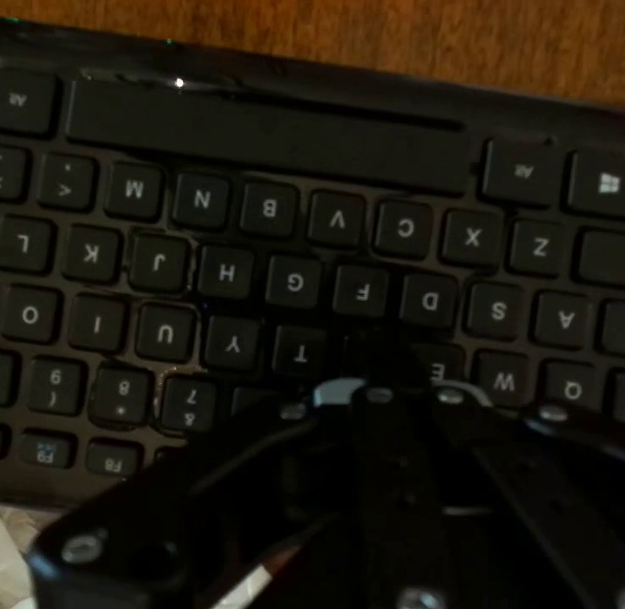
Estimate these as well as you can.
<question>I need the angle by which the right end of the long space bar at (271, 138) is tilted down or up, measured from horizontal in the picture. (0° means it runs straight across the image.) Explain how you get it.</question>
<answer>Ends: right (470, 166); left (68, 109)
Result: Down by 8°.</answer>
